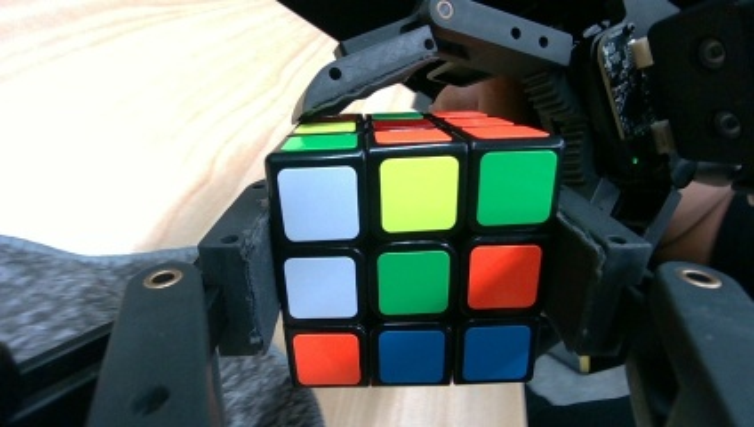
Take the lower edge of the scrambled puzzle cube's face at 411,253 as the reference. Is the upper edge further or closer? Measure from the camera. closer
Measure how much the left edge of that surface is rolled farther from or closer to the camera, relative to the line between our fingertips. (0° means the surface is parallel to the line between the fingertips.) 1° closer
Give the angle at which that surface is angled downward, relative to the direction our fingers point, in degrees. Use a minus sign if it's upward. -1
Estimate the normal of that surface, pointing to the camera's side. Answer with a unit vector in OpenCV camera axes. x=0.02, y=0.29, z=-0.96
